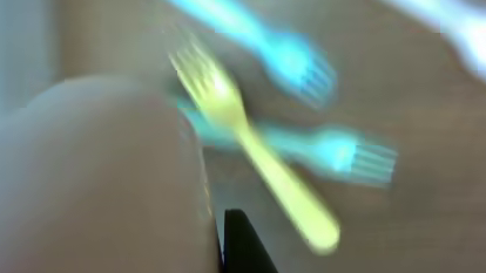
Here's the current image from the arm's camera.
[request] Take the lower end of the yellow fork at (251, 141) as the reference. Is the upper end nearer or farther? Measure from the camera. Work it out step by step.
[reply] Ends: upper (176, 44); lower (335, 248)
Axis, lower to upper (right, down, forward): [-0.61, -0.78, -0.17]
Result: nearer
